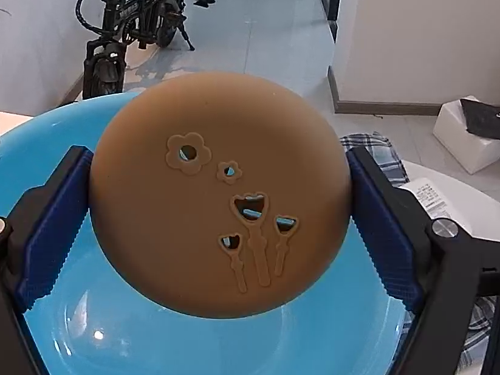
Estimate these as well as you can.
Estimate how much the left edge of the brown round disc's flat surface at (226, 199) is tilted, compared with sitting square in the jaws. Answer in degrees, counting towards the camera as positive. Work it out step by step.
Normal (right, down, forward): x=0.06, y=0.19, z=-0.98
Line between the fingertips: x=1.00, y=-0.01, z=0.09
Result: -2
